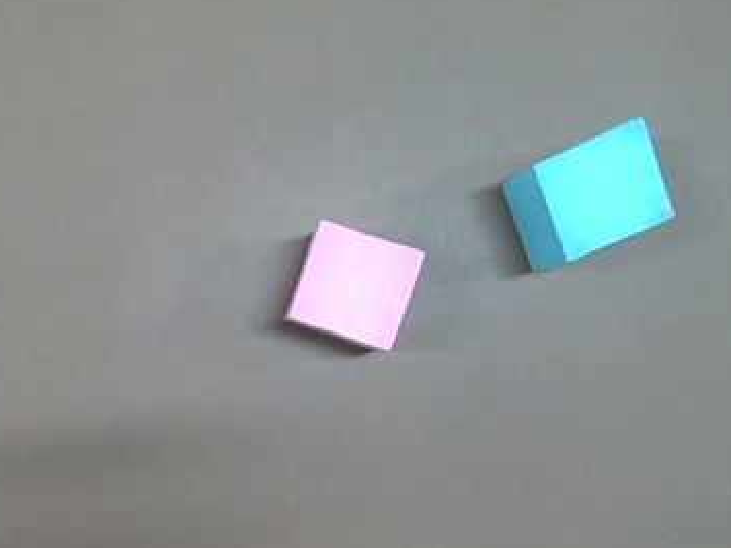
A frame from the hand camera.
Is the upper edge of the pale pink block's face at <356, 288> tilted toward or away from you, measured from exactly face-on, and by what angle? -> Away from me by 2 degrees.
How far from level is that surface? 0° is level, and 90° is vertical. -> 2 degrees.
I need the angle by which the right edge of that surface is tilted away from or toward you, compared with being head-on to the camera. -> Away from me by 6 degrees.
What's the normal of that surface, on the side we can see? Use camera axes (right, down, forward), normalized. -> (0.11, -0.05, -0.99)
